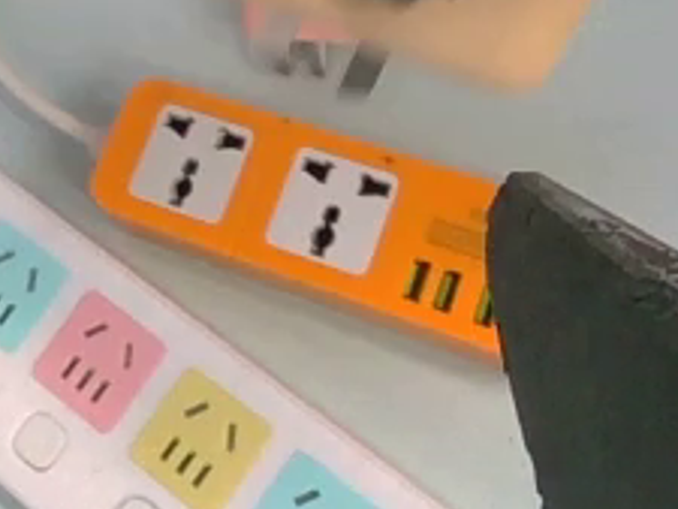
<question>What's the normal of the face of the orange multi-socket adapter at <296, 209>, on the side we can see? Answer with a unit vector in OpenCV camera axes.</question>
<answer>x=-0.15, y=-0.23, z=-0.96</answer>
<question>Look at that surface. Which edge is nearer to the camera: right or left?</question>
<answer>right</answer>
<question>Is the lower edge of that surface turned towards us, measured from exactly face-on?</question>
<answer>yes</answer>
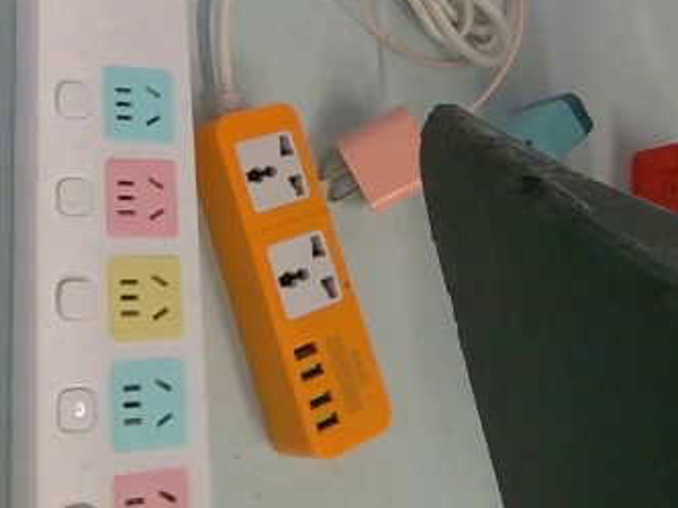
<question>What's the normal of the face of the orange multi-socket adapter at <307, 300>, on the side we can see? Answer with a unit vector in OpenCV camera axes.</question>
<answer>x=0.60, y=-0.11, z=-0.79</answer>
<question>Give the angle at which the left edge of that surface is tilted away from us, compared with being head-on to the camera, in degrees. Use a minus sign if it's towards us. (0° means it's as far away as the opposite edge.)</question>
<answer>-35</answer>
